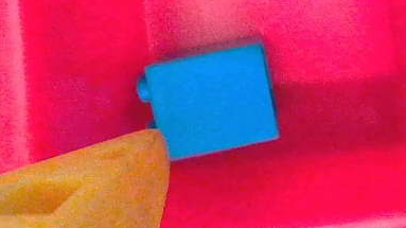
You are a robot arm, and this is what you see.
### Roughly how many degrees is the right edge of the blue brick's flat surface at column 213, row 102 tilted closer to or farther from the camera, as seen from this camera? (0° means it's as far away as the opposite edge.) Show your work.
Normal (right, down, forward): x=-0.15, y=0.26, z=-0.95
Result: closer by 7 degrees

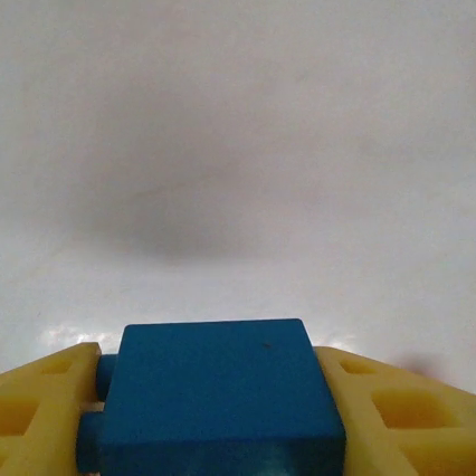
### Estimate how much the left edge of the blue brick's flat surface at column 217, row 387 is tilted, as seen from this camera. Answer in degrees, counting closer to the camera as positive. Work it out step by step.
Normal (right, down, forward): x=0.03, y=-0.92, z=-0.39
Result: 1

